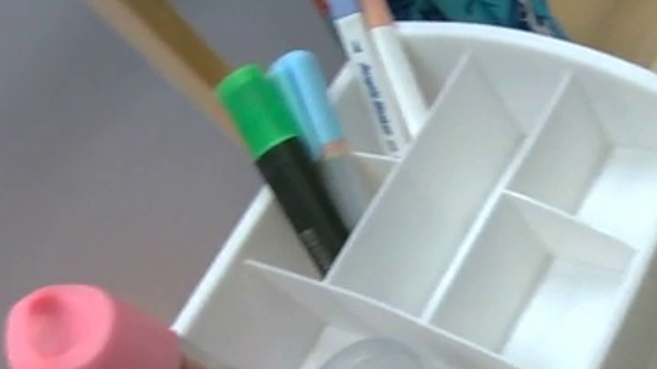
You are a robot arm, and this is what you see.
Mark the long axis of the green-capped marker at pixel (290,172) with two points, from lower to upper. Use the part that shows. (338,265) and (237,68)
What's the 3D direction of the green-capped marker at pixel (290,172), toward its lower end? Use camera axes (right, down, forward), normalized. (0.43, 0.89, -0.18)
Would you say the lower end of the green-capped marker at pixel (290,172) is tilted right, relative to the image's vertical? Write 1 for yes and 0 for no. 1
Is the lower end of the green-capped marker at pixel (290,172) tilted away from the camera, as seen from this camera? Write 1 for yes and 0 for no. 0
